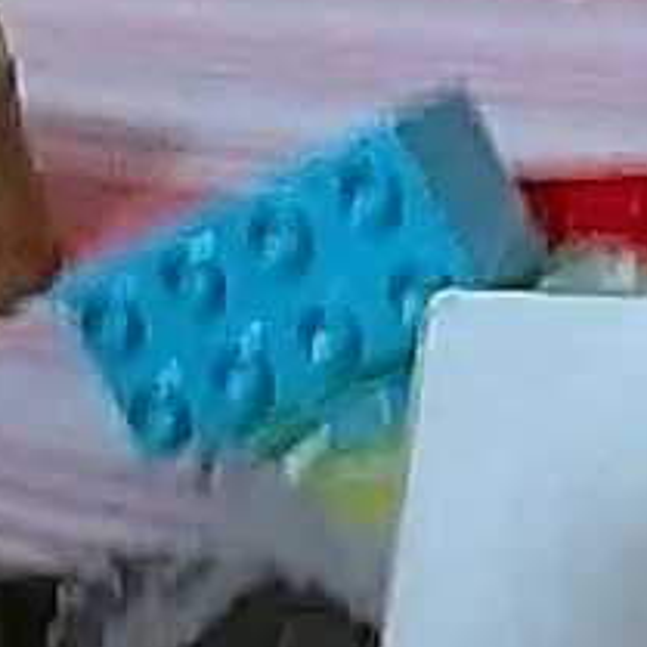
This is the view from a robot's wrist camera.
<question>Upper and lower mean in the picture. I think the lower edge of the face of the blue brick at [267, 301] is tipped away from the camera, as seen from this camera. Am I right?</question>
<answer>Yep</answer>
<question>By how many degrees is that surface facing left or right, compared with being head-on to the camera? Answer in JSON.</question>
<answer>{"direction": "left", "degrees": 23}</answer>
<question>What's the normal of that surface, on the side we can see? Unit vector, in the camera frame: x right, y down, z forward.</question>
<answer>(-0.36, 0.20, -0.91)</answer>
